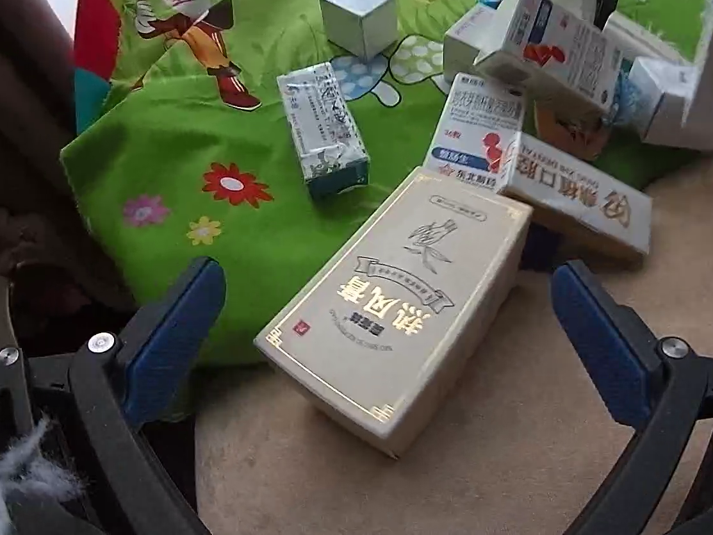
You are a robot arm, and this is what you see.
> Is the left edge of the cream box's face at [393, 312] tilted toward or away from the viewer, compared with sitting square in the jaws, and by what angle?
1° toward
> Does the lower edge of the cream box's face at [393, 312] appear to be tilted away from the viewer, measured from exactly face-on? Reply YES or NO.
NO
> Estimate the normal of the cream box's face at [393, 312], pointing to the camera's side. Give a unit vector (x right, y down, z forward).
(-0.04, -0.45, -0.89)
